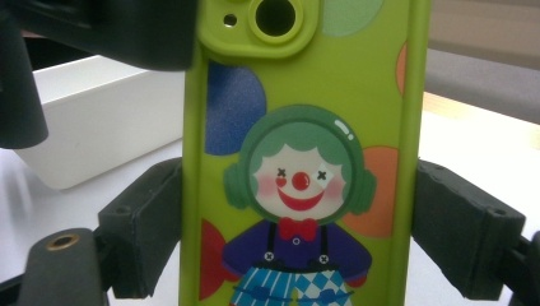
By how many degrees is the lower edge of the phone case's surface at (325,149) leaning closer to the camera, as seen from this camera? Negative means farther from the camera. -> -5
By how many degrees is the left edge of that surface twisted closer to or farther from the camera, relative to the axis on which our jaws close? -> 2° farther from the camera
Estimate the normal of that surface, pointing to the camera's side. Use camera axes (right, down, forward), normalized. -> [-0.02, 0.10, -0.99]
